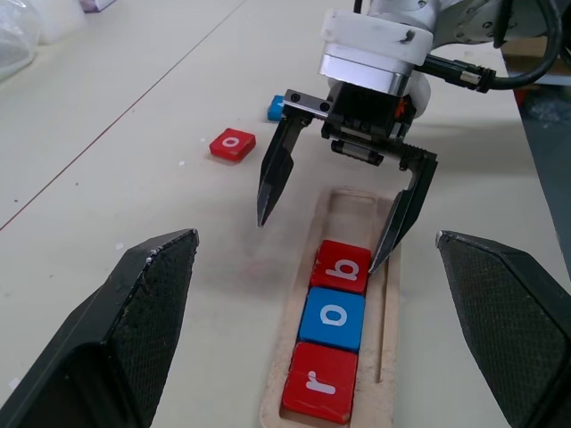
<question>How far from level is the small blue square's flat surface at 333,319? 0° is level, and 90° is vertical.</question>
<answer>2°</answer>
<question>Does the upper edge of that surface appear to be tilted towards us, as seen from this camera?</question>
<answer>No</answer>
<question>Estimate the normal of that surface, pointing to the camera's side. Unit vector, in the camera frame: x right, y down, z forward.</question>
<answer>[-0.07, -0.68, -0.73]</answer>
